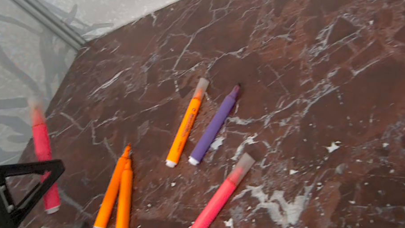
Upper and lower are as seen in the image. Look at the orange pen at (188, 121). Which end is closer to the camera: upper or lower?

lower

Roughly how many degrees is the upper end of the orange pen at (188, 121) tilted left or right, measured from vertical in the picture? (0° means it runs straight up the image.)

22 degrees right

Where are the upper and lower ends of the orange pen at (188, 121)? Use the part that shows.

(205, 78) and (169, 167)

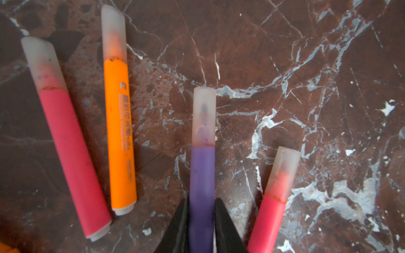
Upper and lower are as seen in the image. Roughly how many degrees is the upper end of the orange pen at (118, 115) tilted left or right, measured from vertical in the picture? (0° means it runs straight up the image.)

4 degrees left

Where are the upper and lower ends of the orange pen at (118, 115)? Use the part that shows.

(111, 6) and (124, 214)

